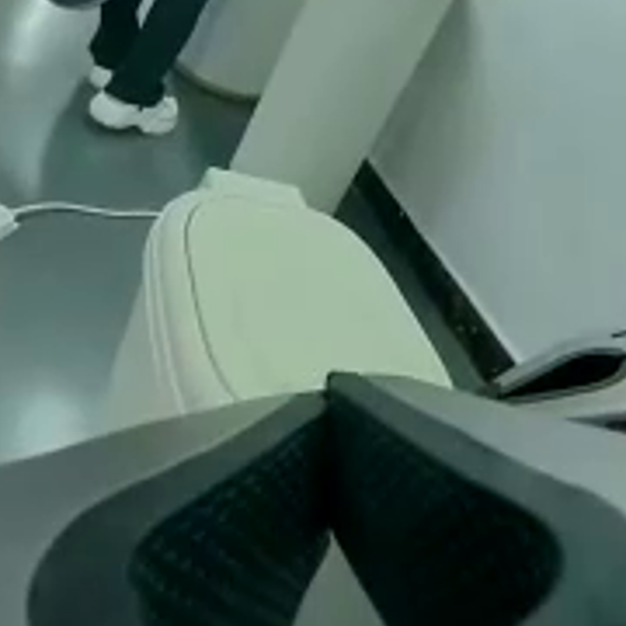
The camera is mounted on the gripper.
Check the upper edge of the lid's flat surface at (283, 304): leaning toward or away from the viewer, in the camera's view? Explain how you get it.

Normal (right, down, forward): x=0.43, y=-0.68, z=-0.60
Result: away

